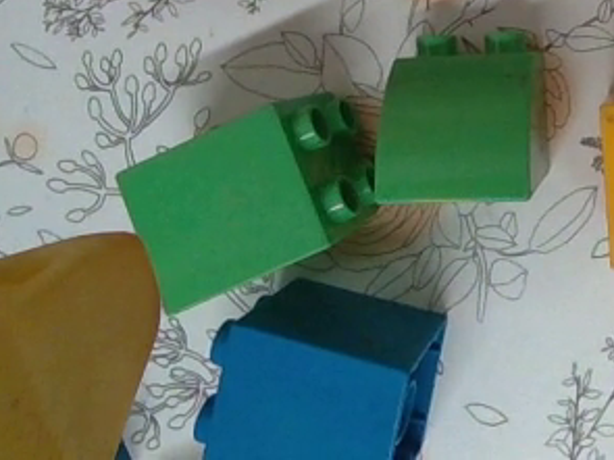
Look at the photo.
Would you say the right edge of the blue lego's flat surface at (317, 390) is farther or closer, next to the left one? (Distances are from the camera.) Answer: closer
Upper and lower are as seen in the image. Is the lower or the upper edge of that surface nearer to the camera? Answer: the upper edge
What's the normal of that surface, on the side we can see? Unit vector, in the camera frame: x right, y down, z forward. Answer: (-0.39, 0.20, -0.90)
